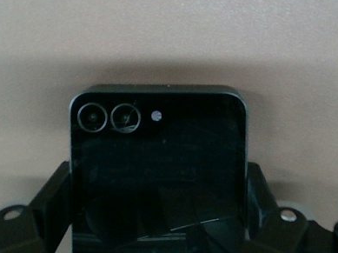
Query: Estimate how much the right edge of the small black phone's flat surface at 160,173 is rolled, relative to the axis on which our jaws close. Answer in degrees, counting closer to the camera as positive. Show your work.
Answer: Normal (right, down, forward): (-0.05, 0.29, -0.96)
Line between the fingertips: (1.00, -0.01, -0.04)
Result: 1
